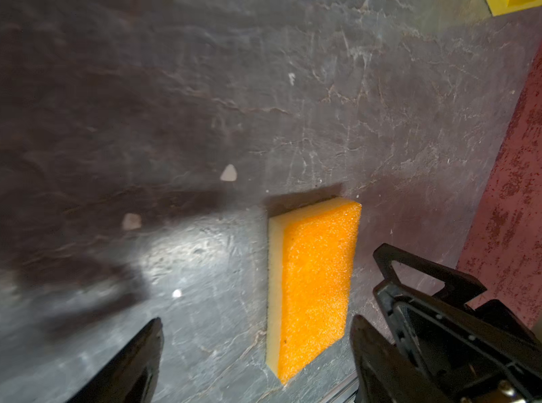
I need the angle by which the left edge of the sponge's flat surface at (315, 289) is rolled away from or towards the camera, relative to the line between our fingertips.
Towards the camera by 34 degrees

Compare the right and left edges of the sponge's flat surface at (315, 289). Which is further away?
The right edge

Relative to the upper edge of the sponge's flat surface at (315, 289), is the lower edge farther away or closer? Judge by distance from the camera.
Farther away

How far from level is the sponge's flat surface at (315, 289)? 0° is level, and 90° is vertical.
1 degree

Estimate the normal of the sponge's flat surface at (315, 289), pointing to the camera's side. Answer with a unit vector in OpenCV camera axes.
x=0.61, y=0.26, z=-0.75

